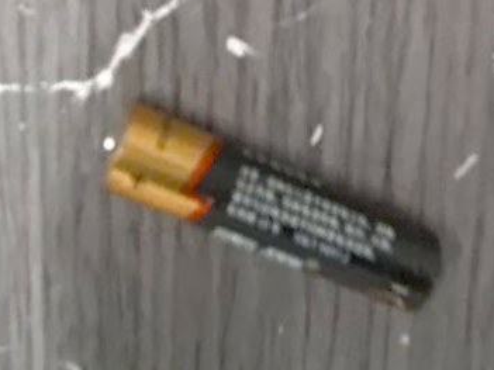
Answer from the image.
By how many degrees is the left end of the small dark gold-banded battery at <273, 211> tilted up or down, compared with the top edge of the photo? Up by 23 degrees
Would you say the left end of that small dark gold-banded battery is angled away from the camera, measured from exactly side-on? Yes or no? No
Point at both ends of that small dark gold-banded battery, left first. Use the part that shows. <116, 142> and <435, 281>
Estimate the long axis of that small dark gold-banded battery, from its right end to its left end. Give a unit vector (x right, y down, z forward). [-0.88, -0.36, -0.30]
